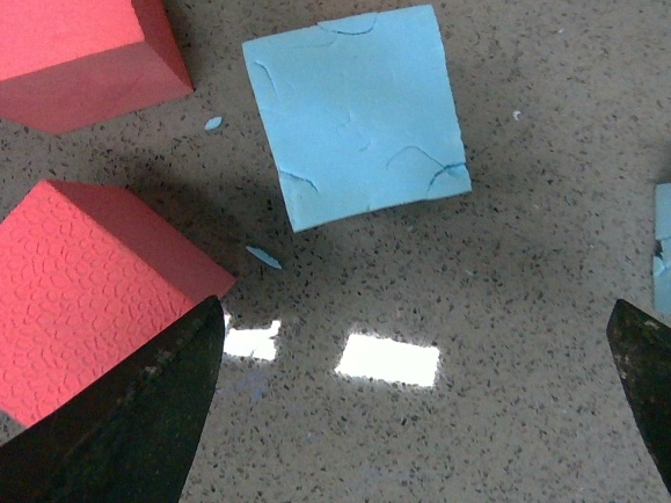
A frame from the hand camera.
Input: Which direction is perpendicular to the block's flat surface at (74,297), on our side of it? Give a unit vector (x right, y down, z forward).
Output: [0.05, 0.05, -1.00]
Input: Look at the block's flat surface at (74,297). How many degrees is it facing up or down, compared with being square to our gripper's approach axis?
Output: Up by 29°
